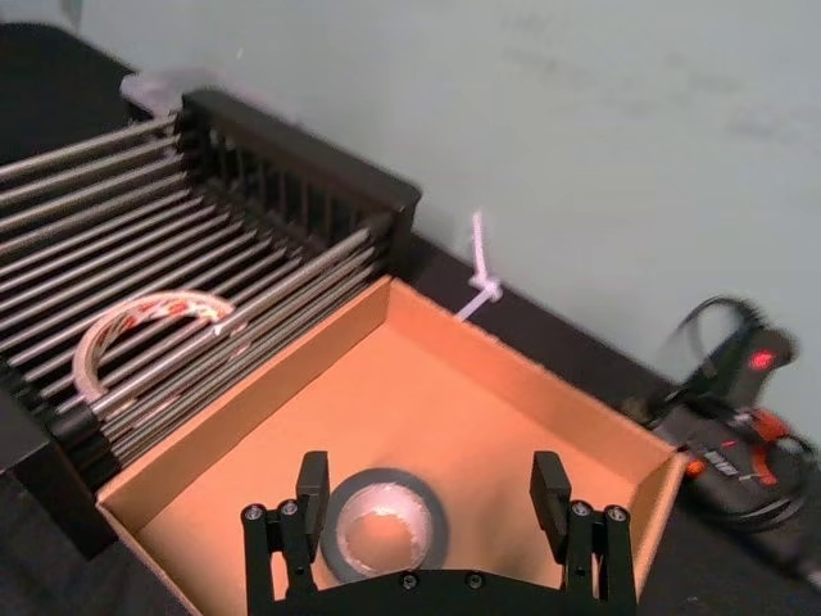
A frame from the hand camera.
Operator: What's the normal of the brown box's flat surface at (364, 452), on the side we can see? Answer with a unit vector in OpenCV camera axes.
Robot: (0.12, -0.71, -0.69)
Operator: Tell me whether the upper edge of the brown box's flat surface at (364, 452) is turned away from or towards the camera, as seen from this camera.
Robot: Away from the camera.
